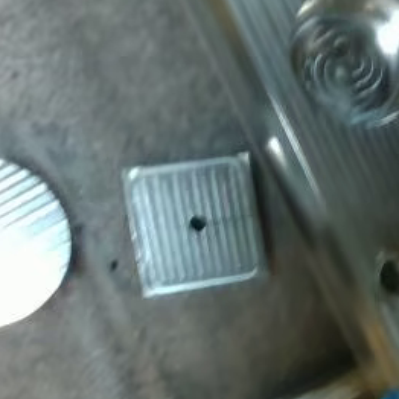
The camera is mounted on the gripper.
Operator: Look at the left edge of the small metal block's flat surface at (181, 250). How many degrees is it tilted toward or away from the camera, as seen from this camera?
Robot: toward the camera by 5°
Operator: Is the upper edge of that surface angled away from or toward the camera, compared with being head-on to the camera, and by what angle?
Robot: away from the camera by 2°
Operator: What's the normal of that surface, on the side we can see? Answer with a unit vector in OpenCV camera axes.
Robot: (0.11, -0.09, -0.99)
